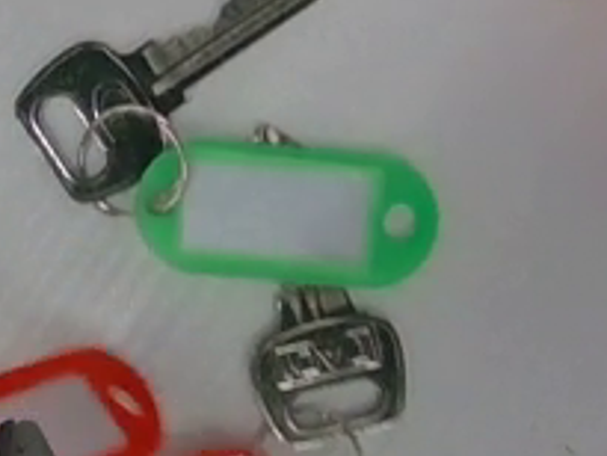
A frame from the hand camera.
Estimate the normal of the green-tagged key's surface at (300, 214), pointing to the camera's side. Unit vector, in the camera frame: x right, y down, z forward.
(0.20, 0.10, -0.98)
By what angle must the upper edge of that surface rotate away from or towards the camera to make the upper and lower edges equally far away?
Turn it 5 degrees away from the camera.
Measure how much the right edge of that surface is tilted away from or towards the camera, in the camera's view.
11 degrees away.
